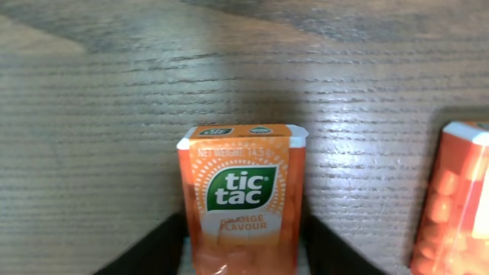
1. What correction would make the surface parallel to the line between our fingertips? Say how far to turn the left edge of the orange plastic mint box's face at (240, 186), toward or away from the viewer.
Turn it 2° away from the viewer
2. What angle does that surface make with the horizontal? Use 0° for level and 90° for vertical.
3°
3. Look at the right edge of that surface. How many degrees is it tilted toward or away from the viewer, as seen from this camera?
2° toward the viewer
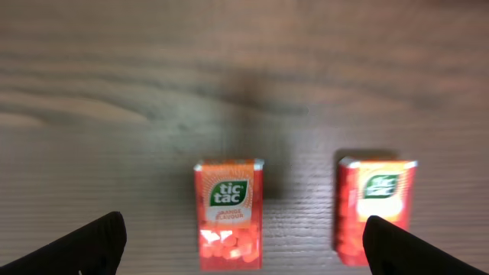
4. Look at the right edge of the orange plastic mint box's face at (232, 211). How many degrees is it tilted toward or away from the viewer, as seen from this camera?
2° away from the viewer
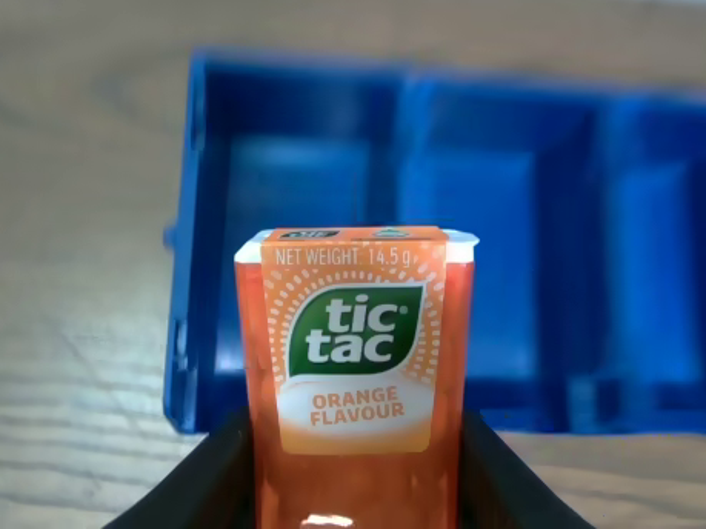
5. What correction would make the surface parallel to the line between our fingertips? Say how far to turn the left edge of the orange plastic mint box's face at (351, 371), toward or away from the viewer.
Turn it 4° away from the viewer
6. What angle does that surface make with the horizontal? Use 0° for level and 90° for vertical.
13°
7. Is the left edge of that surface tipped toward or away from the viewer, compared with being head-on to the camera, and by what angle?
1° toward the viewer
